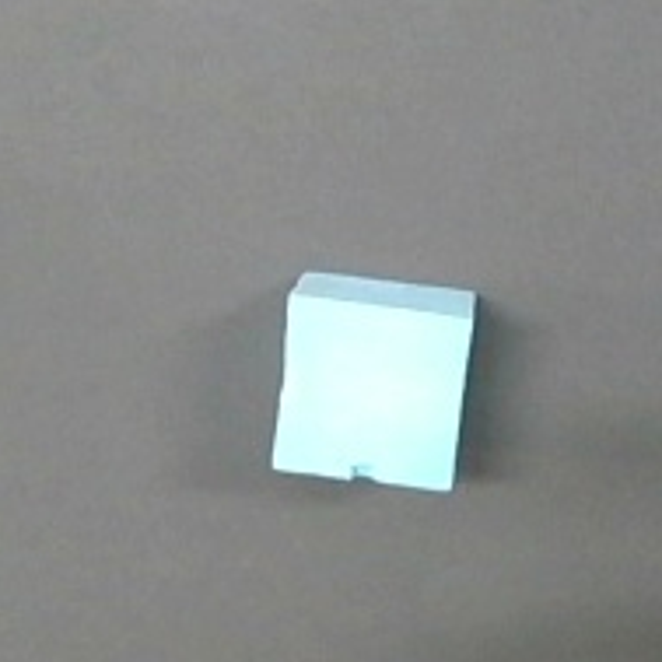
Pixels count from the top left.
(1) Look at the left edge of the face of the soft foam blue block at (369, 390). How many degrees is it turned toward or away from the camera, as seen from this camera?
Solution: Away by 8 degrees
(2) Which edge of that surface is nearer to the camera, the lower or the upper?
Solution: Upper
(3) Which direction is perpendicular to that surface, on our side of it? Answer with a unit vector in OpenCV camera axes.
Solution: (-0.16, 0.11, -0.98)
